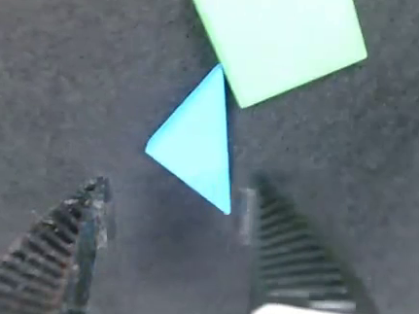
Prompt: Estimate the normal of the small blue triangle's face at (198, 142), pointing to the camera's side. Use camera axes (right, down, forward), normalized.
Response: x=0.09, y=0.43, z=-0.90

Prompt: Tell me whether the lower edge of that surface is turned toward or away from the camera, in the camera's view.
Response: away from the camera

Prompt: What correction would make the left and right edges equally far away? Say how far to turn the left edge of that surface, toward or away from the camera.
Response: turn it away from the camera by 4°

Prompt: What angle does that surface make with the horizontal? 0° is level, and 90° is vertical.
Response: 6°

